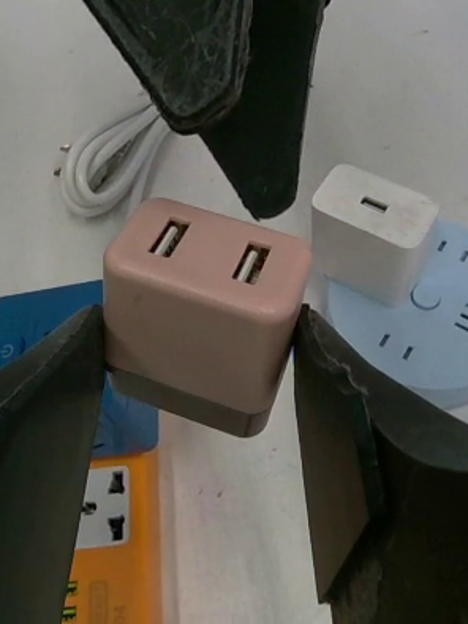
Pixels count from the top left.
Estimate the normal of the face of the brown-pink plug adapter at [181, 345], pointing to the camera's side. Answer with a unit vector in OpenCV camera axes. x=-0.28, y=0.64, z=-0.72
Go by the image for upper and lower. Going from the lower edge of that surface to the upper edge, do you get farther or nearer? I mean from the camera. nearer
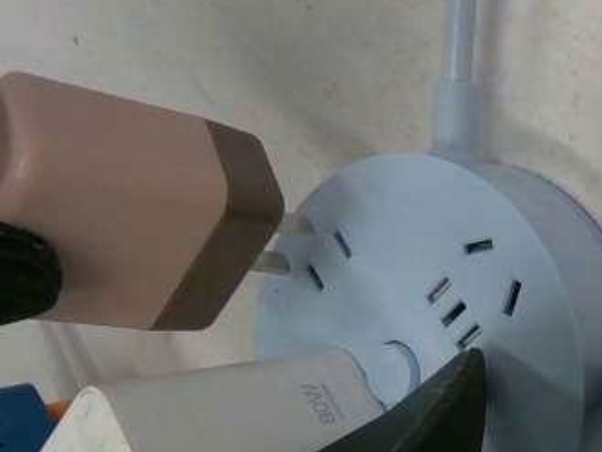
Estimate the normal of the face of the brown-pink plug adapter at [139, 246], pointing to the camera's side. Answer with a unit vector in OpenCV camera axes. x=0.27, y=0.66, z=-0.70
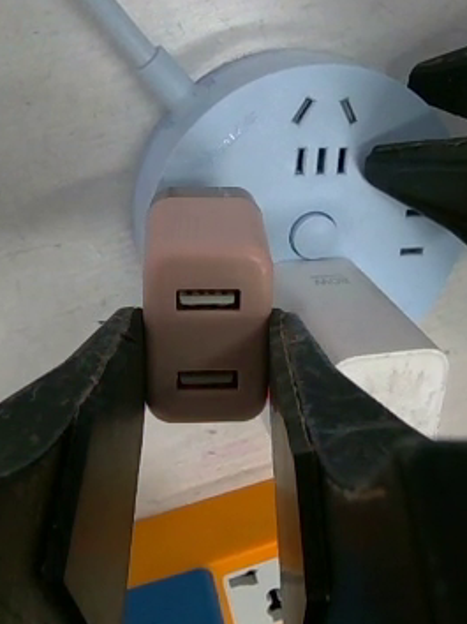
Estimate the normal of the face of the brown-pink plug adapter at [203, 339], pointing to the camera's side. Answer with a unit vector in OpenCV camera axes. x=0.06, y=0.42, z=-0.91
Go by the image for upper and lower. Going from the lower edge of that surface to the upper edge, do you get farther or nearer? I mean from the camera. nearer
